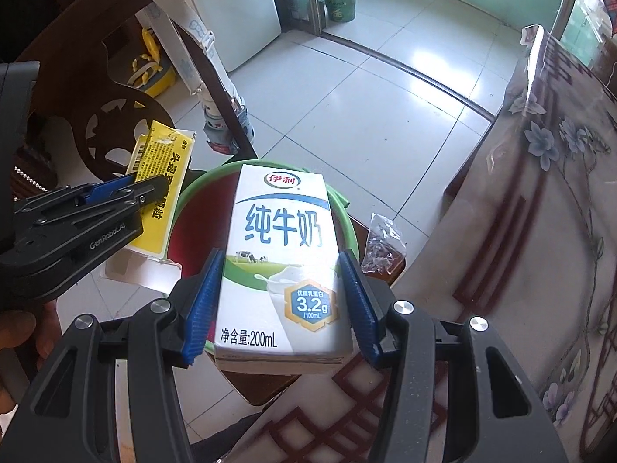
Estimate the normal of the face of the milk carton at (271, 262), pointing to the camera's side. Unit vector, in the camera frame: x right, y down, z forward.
[0.19, -0.64, -0.75]
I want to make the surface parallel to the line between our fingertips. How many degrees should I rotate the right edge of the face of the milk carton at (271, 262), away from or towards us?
turn it 7 deg towards us
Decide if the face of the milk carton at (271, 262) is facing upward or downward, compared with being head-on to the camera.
up
